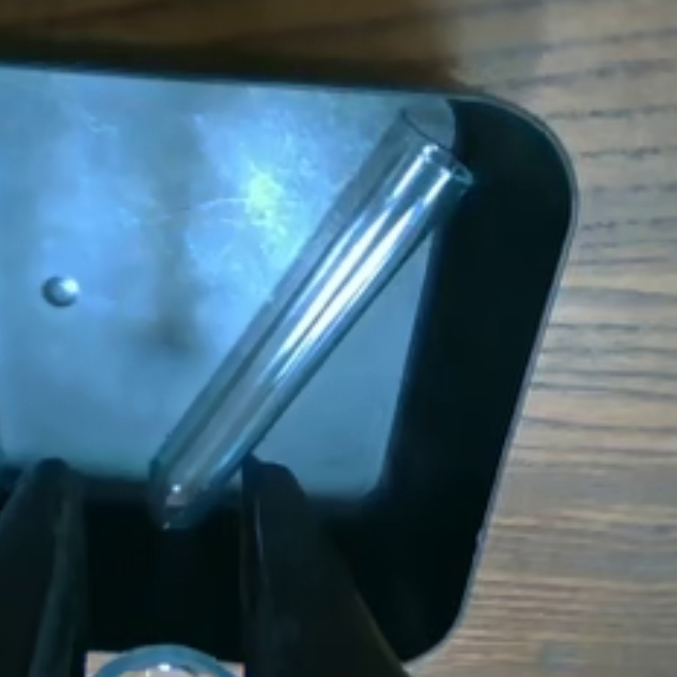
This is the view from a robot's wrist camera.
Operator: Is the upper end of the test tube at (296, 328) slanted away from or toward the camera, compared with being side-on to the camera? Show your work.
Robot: Ends: upper (437, 138); lower (154, 518)
Axis, lower to upper (right, down, forward): [0.57, -0.75, -0.34]
Result: Toward.
